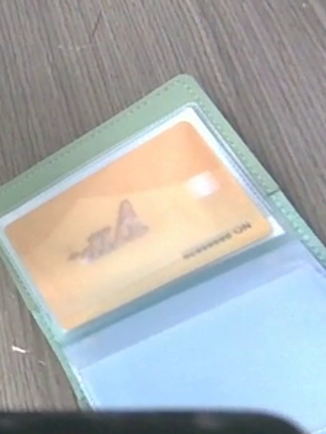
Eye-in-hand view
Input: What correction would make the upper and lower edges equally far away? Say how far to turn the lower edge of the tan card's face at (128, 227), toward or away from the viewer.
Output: turn it away from the viewer by 3 deg
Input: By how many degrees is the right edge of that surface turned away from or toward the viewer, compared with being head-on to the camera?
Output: toward the viewer by 6 deg
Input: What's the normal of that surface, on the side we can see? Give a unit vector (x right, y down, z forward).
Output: x=-0.06, y=-0.06, z=-1.00
